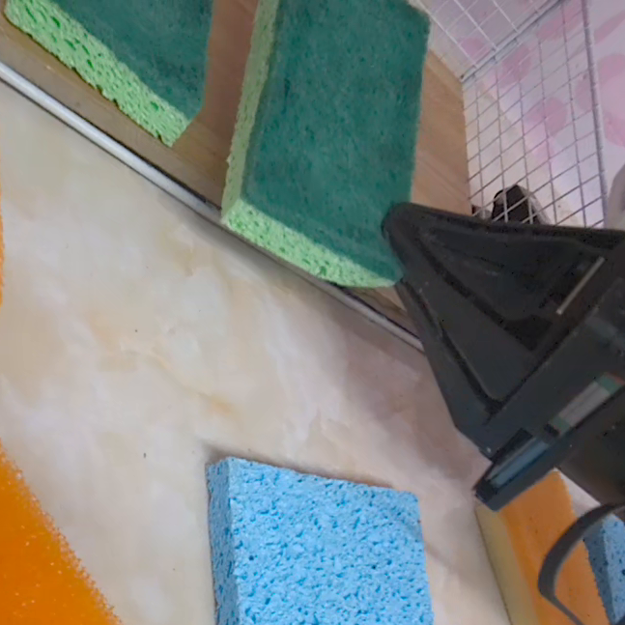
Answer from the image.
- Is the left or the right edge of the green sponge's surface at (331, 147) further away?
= Right.
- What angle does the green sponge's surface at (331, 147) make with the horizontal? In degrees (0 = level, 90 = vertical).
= 11 degrees.
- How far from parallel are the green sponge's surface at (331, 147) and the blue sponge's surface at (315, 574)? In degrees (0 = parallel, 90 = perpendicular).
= 11 degrees.
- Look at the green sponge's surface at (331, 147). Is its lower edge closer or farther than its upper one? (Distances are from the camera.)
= Closer.
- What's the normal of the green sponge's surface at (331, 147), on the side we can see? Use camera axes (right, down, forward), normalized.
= (0.59, -0.38, -0.71)
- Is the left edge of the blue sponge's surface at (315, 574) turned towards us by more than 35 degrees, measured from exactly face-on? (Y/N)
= Y
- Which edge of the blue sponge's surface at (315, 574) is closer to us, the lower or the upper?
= Lower.
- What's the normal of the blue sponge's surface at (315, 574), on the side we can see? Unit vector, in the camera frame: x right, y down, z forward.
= (0.71, -0.42, -0.56)
